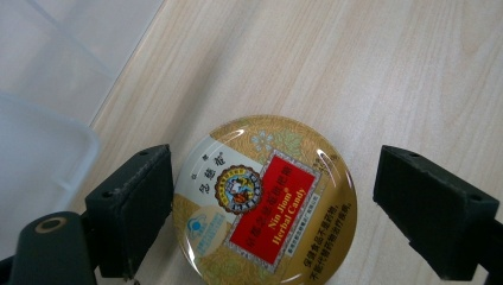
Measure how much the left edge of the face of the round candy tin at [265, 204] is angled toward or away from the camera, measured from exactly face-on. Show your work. Normal (right, down, forward): [0.03, -0.18, -0.98]
Result: 5° toward.
